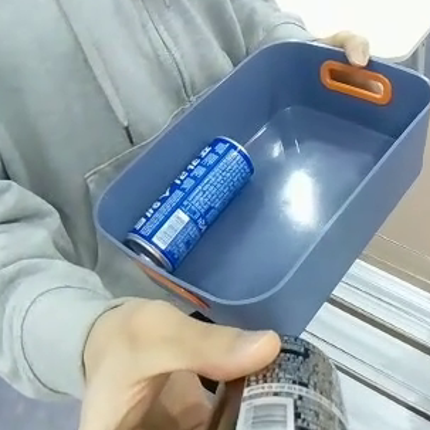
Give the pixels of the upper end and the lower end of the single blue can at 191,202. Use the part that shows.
240,145 and 143,260
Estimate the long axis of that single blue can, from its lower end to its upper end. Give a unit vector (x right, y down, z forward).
(0.59, -0.73, 0.34)
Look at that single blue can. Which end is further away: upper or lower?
upper
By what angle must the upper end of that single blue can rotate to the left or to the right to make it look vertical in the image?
turn it left by 40 degrees
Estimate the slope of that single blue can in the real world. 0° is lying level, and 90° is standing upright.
1 degree
